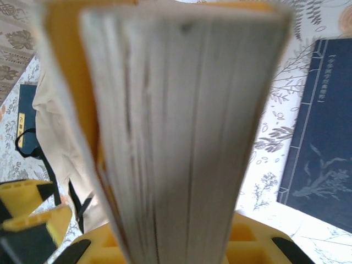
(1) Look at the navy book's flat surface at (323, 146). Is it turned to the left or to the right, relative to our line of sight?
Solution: left
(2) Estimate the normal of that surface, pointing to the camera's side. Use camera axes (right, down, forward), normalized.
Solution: (-0.69, -0.03, -0.72)
